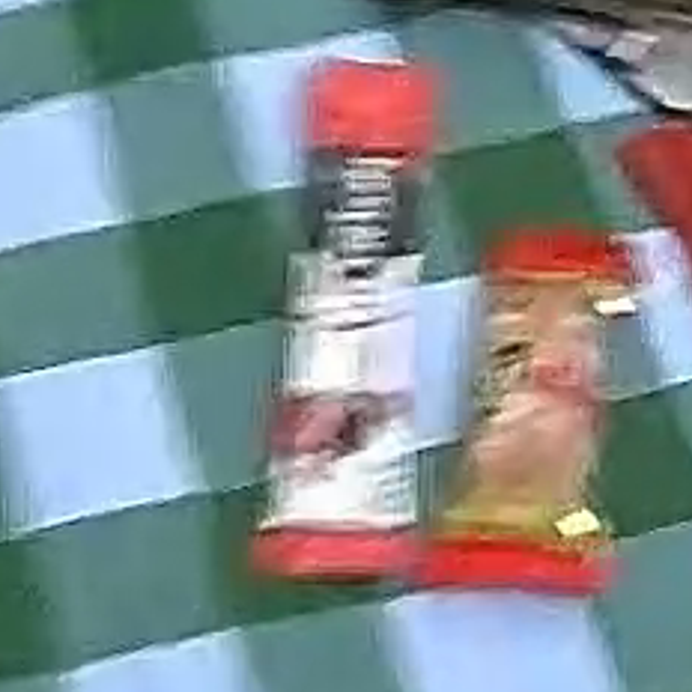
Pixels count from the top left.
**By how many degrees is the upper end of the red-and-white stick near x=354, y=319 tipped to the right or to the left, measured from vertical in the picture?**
3° right.

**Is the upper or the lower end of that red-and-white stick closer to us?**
Lower.

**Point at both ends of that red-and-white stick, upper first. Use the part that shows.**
x=369, y=52 and x=338, y=585

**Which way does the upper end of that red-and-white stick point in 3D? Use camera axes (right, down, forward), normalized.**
x=0.05, y=-0.87, z=0.49

